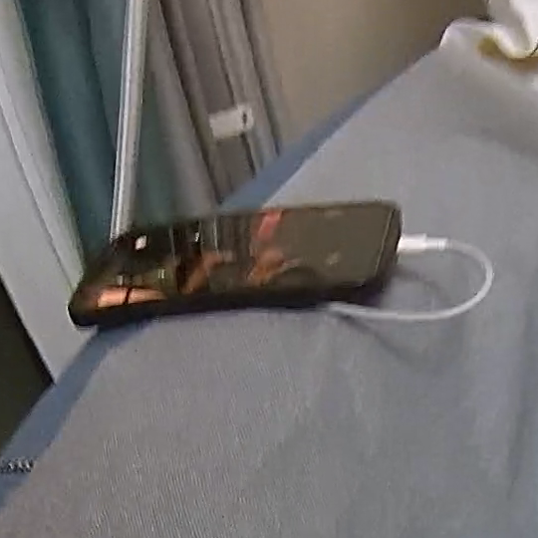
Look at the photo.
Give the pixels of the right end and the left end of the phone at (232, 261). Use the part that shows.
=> (401, 247) and (67, 288)
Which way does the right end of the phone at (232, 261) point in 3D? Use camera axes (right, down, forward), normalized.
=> [0.96, -0.06, -0.26]
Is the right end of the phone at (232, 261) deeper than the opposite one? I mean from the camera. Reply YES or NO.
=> NO
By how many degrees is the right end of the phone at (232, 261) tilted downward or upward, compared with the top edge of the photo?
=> up by 7°
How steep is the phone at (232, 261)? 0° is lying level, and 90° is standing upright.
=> 8°
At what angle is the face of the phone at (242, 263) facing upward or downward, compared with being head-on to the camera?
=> up by 59°
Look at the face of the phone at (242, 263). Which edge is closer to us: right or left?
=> right
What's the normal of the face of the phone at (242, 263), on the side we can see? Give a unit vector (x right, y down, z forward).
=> [-0.19, -0.83, -0.52]
